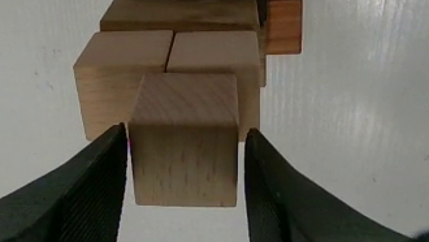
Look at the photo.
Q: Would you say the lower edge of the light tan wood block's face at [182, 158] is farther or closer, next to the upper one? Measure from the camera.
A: Farther.
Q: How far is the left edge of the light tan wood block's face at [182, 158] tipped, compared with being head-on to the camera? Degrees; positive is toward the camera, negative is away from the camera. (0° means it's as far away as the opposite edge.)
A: -4
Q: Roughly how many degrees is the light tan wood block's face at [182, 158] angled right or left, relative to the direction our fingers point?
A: 1 degree left.
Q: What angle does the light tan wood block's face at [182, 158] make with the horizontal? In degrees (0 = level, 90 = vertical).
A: 3 degrees.
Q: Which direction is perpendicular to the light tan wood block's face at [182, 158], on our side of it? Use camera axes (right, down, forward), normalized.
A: (-0.01, 0.50, -0.87)
